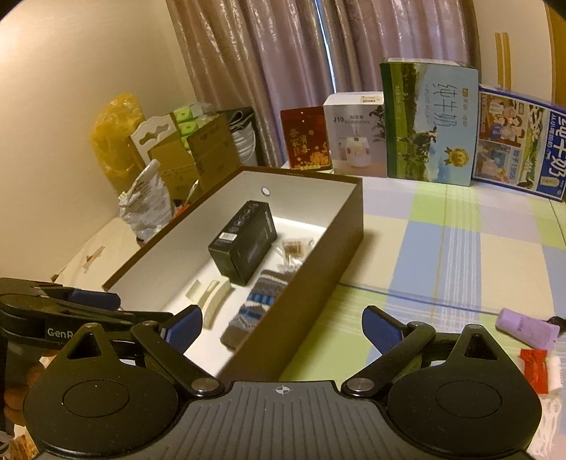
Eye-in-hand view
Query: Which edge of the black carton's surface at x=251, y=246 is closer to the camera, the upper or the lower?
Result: the upper edge
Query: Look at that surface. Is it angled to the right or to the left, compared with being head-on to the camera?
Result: to the right
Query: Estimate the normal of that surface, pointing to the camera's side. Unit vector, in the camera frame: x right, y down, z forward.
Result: x=0.88, y=0.09, z=-0.47
